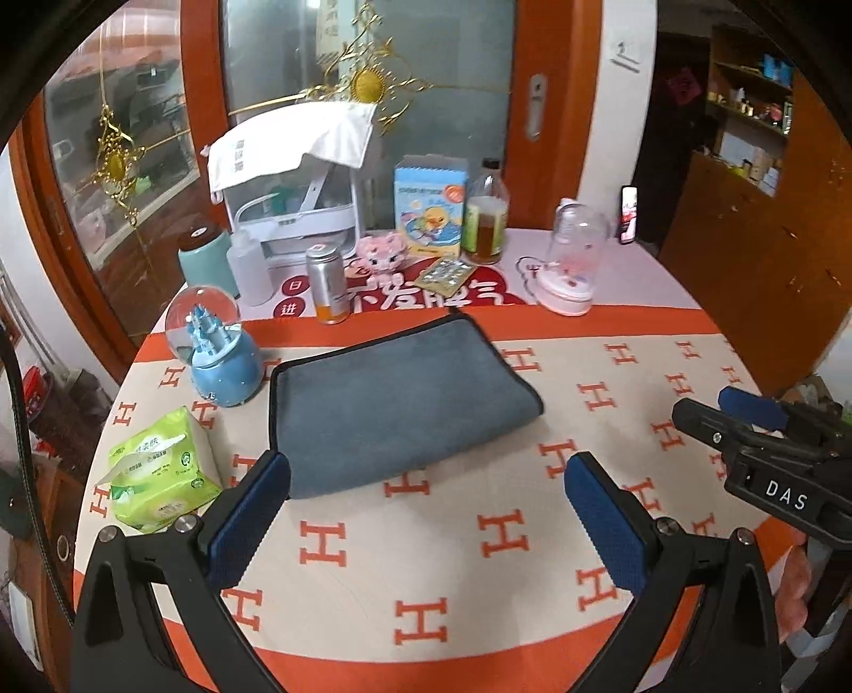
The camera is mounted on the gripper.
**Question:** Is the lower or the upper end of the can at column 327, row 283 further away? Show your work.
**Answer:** Ends: upper column 320, row 243; lower column 336, row 323
Axis, lower to upper (right, down, forward): [-0.03, -0.79, -0.62]
Result: Lower.

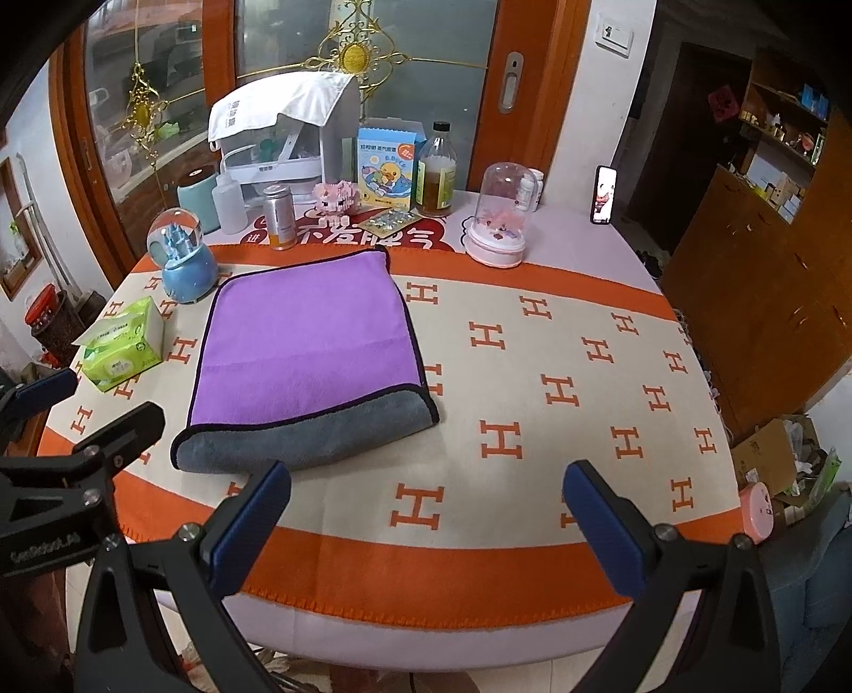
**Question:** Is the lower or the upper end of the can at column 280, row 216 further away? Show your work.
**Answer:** Ends: upper column 276, row 183; lower column 284, row 249
Axis, lower to upper (right, down, forward): [0.09, -0.73, -0.67]
Result: Lower.

